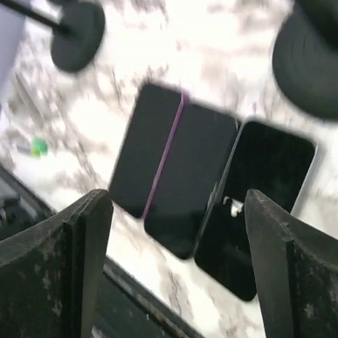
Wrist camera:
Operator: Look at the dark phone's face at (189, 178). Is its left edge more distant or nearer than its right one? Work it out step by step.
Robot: Normal (right, down, forward): [-0.67, -0.07, -0.74]
Result: more distant
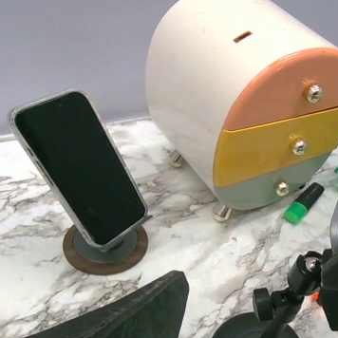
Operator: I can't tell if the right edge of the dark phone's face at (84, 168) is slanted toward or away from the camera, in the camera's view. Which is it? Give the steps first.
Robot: Normal (right, down, forward): [0.62, 0.01, -0.78]
Result: away from the camera
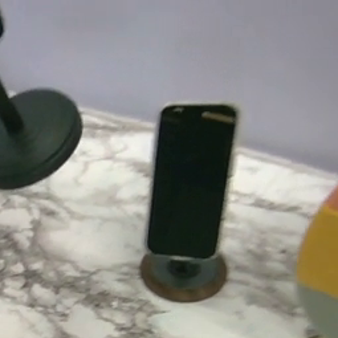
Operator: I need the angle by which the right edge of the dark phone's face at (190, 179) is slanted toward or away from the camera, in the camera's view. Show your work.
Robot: Normal (right, down, forward): [-0.12, 0.06, -0.99]
Result: toward the camera by 5 degrees
